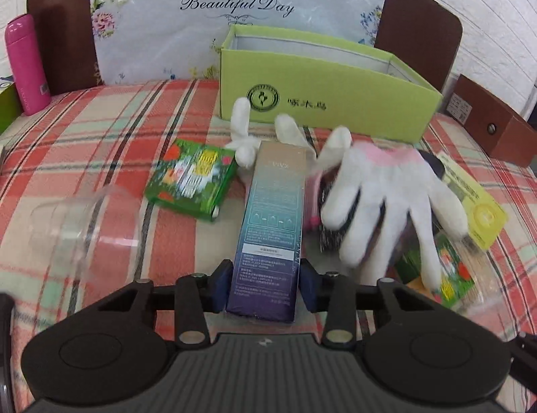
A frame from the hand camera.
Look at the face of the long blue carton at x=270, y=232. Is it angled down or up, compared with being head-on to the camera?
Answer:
Up.
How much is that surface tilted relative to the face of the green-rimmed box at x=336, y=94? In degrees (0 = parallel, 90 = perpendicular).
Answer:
86°.
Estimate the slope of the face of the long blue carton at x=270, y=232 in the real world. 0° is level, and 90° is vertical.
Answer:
6°.
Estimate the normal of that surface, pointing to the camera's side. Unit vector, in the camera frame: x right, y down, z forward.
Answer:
x=0.13, y=-0.53, z=-0.84
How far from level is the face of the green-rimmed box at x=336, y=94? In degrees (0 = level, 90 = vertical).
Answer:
88°.
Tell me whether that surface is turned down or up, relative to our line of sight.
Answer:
Down.
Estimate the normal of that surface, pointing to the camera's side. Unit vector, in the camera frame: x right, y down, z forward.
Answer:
x=0.04, y=0.81, z=-0.59
